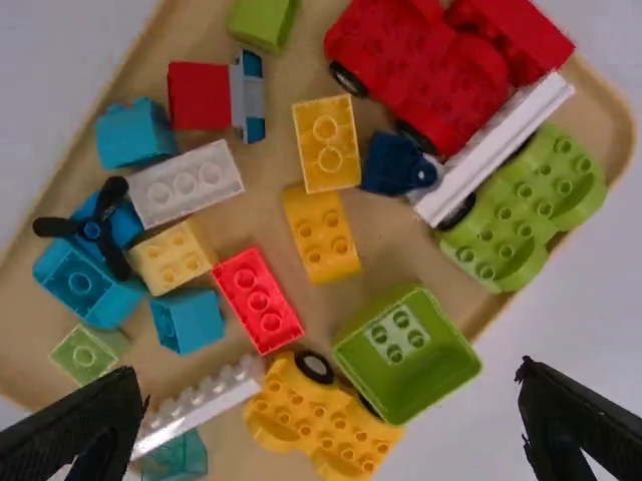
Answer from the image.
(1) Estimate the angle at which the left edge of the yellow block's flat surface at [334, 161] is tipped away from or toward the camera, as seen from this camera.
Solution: Away by 6 deg
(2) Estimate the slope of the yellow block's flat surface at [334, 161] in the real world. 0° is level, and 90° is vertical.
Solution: 9 deg
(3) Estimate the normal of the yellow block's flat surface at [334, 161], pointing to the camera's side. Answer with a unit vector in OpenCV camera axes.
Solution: (-0.15, 0.21, -0.97)
